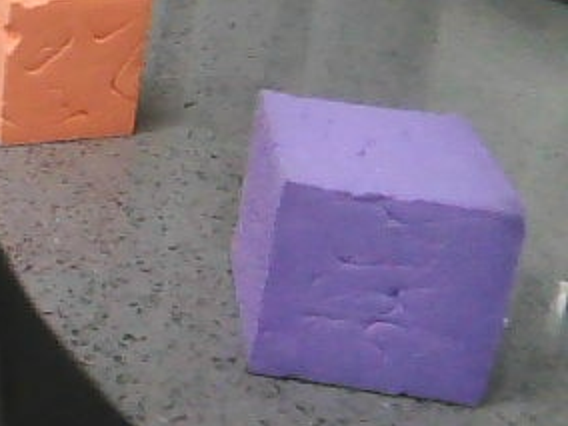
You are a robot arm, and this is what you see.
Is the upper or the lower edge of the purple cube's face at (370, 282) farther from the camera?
the lower edge
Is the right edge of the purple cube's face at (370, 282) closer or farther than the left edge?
farther
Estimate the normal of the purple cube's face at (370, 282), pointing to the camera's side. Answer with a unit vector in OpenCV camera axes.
[0.10, 0.48, -0.87]
